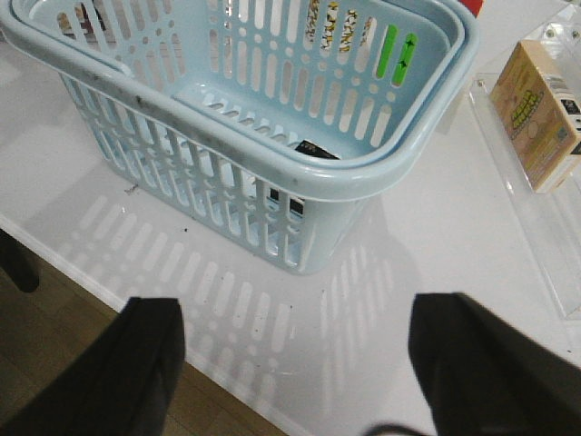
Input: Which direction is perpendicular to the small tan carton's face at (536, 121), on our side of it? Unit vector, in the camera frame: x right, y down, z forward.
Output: [-0.99, -0.01, -0.11]
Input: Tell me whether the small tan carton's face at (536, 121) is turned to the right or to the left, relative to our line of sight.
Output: Left
